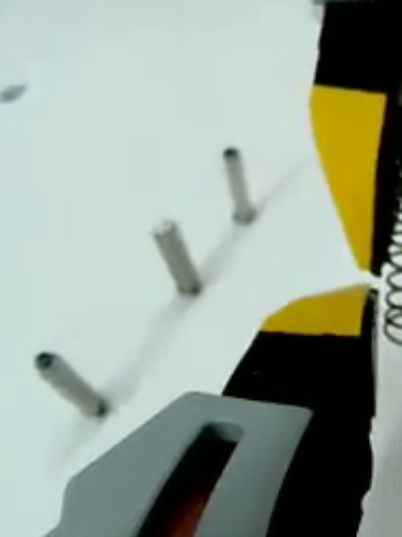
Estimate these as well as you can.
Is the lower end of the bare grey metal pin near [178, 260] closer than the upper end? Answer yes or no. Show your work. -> Ends: lower [195, 295]; upper [161, 224]
Axis, upper to lower (right, down, forward): (0.24, 0.59, 0.77)
Result: No.
